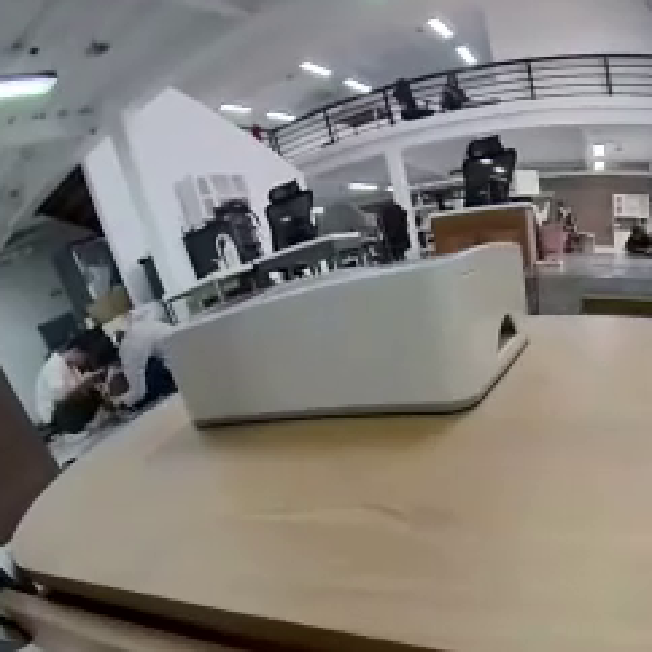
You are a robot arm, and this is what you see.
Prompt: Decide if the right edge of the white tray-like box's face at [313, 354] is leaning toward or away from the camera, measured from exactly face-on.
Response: toward the camera

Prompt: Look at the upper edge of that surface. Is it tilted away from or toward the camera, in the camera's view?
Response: toward the camera

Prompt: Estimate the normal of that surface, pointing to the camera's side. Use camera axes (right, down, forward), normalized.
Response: x=-0.53, y=0.23, z=-0.82

